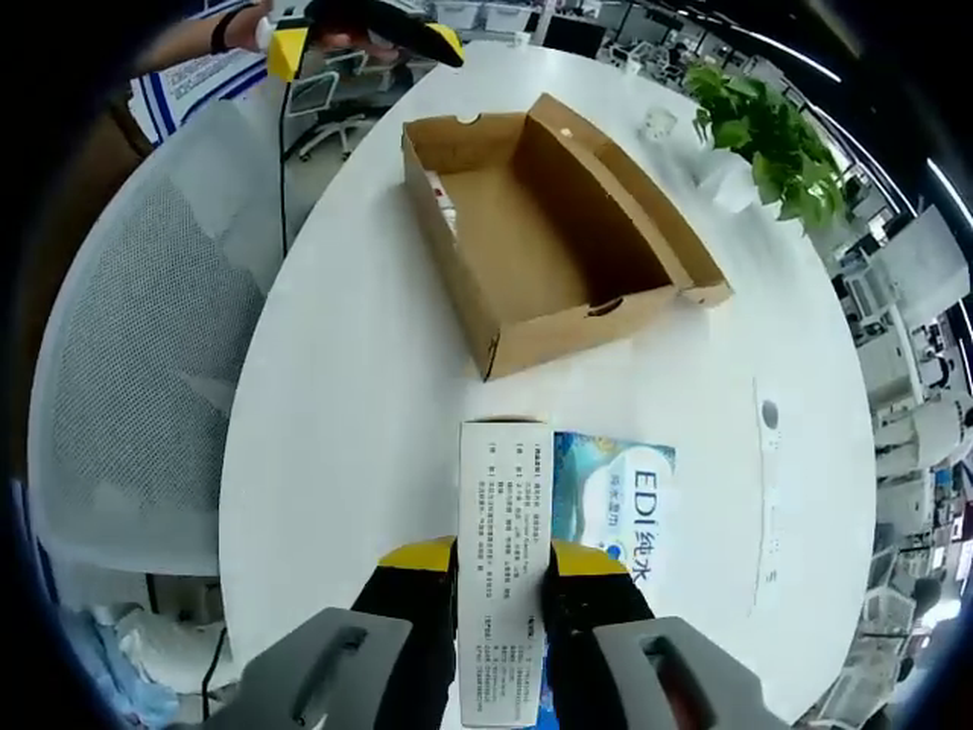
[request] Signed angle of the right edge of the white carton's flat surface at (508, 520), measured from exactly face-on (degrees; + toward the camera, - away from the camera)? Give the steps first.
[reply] Normal (right, down, forward): [0.01, -0.38, -0.93]
Result: -4
